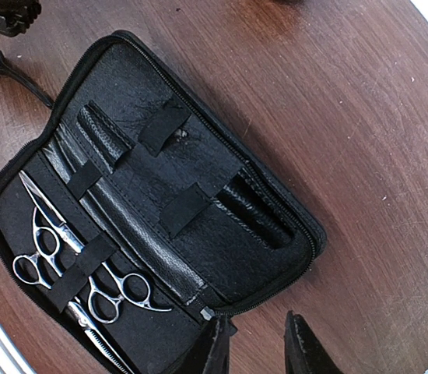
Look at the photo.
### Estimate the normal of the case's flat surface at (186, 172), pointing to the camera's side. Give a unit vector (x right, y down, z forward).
[-0.28, 0.21, -0.94]

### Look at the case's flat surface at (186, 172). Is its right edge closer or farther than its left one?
closer

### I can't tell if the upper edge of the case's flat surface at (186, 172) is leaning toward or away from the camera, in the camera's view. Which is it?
toward the camera

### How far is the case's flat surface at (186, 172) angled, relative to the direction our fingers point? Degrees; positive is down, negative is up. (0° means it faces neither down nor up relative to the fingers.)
-12

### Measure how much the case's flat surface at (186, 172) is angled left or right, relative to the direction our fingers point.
left by 8 deg

